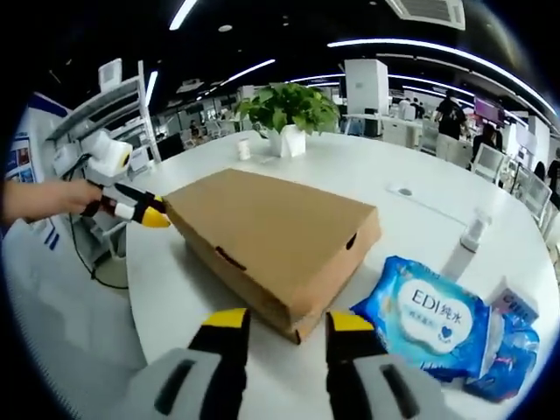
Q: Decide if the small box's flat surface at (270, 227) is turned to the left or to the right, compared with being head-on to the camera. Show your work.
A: Normal (right, down, forward): x=-0.10, y=-0.85, z=-0.52
Result: Left
